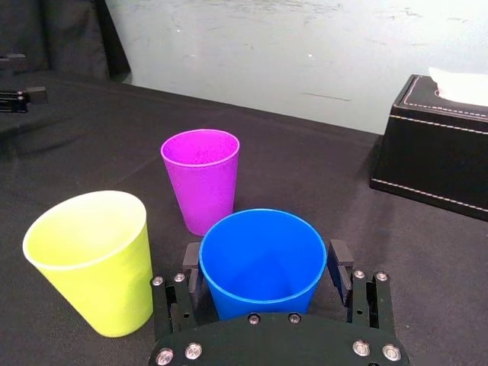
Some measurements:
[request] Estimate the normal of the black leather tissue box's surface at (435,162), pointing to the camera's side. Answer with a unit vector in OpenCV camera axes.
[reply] (-0.53, 0.51, -0.67)
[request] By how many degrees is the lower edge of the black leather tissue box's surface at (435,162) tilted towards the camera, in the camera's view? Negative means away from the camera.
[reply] -27
